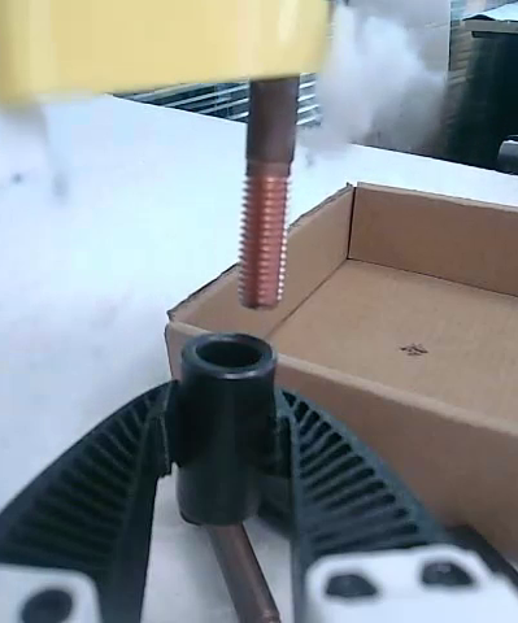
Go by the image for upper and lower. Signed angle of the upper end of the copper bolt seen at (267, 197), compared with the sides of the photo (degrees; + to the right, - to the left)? 4
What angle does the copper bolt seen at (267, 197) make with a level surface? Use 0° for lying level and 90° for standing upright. 76°
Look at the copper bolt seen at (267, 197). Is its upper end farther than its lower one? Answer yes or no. no
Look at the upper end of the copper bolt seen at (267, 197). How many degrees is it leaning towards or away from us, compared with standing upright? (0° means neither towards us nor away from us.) 13° away
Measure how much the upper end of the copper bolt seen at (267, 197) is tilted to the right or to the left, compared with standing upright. 4° right
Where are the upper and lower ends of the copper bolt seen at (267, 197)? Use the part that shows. (277, 75) and (259, 308)
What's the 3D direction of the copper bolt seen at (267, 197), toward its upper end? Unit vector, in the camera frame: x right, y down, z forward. [0.07, -0.93, -0.37]
